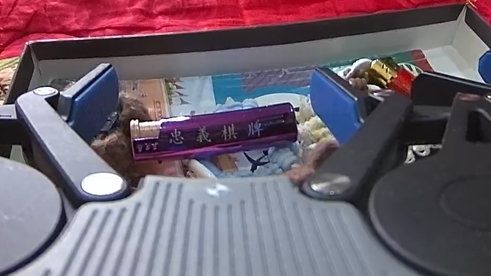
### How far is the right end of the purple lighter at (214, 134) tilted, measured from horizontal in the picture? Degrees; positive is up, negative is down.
8

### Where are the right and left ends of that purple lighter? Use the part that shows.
(297, 120) and (130, 144)

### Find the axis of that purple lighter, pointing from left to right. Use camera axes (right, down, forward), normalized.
[0.97, -0.16, 0.17]

